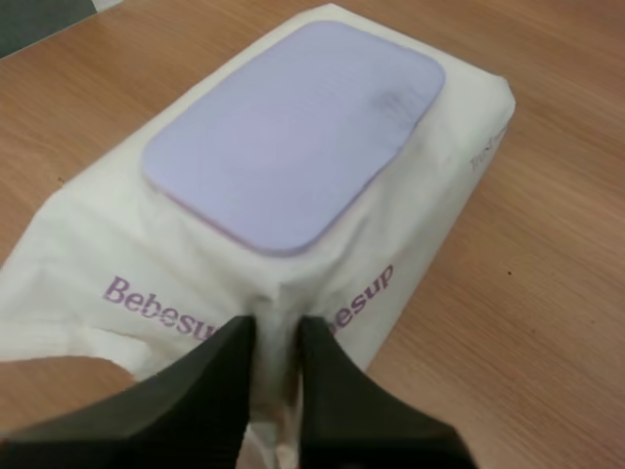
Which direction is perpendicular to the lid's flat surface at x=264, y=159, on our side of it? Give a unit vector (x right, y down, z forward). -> x=0.08, y=-0.41, z=-0.91
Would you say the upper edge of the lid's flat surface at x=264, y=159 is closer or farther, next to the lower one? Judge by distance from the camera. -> farther
